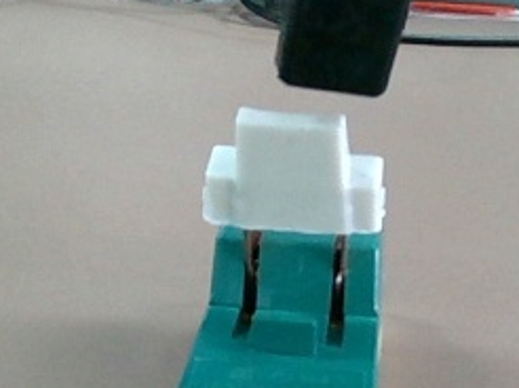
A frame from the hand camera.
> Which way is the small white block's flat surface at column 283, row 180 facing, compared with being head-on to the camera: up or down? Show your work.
Normal (right, down, forward): x=-0.14, y=0.25, z=-0.96
Result: Down
